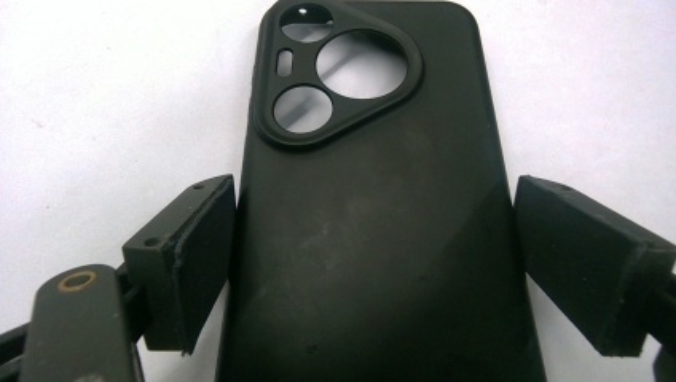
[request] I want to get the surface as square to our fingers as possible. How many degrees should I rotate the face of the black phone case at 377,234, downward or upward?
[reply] turn it 37° down
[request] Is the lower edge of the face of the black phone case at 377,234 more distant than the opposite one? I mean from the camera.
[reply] no
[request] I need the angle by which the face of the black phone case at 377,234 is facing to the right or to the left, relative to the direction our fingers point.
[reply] 2° left
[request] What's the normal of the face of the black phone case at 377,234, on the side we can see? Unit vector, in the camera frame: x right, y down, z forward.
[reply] (-0.02, -0.34, -0.94)
